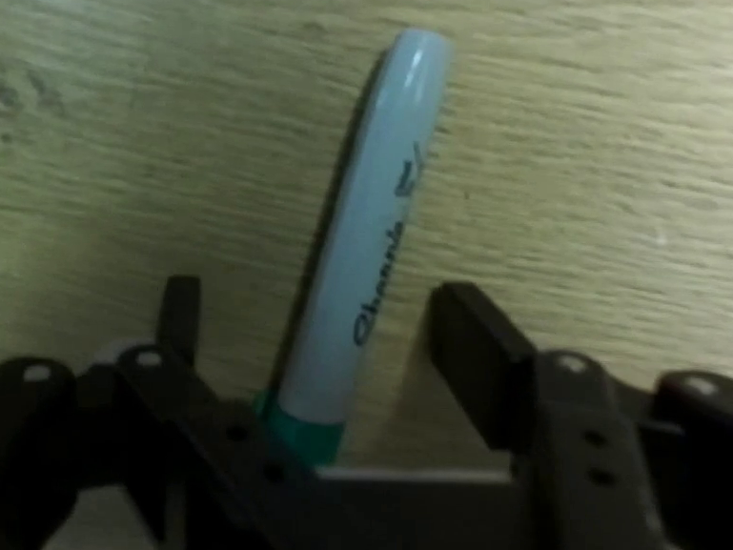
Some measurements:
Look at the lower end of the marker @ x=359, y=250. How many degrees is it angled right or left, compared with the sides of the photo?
18 degrees left.

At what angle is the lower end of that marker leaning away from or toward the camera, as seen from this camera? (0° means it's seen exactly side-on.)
6 degrees away.

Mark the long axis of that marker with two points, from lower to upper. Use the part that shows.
x=292, y=457 and x=428, y=31

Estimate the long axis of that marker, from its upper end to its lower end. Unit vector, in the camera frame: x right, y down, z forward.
x=-0.30, y=0.95, z=0.13

